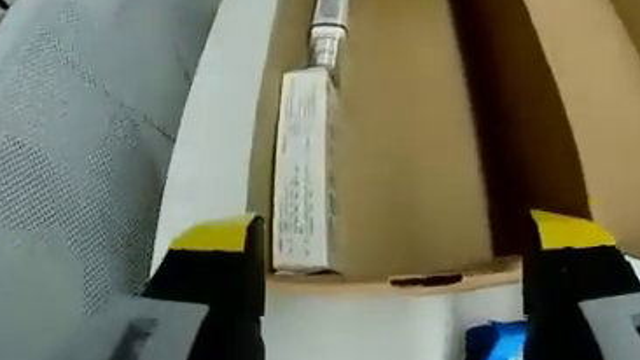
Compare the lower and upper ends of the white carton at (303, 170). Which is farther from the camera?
Upper
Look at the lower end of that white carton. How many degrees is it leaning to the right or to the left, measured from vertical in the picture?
2 degrees left
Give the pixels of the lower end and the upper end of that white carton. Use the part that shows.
(302, 271) and (310, 67)
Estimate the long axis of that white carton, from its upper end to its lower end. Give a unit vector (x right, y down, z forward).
[-0.03, 0.94, -0.34]
